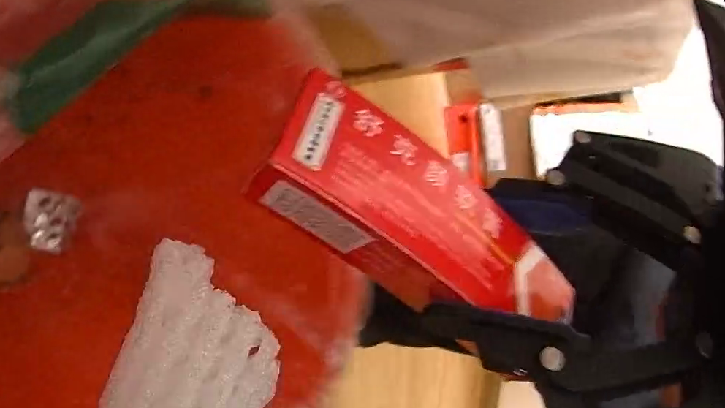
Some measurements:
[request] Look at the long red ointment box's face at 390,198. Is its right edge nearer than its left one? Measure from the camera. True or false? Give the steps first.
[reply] Normal (right, down, forward): (0.51, -0.27, -0.82)
Result: false
